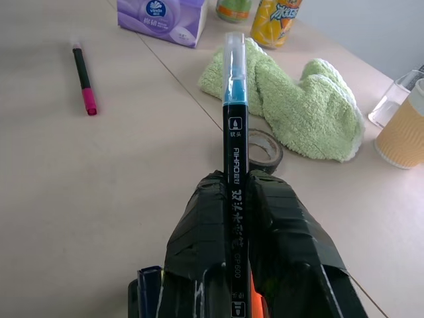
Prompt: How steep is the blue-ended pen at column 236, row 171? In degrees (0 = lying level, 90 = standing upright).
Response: 24 degrees

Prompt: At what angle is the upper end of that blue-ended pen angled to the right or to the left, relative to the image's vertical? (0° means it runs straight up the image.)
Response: Left by 2 degrees

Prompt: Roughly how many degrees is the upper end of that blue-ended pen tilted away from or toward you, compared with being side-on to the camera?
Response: Away by 19 degrees

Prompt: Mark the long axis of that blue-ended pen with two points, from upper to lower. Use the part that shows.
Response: column 232, row 32 and column 240, row 317

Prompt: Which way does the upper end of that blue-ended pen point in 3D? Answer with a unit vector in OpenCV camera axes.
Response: x=0.00, y=-0.96, z=0.29

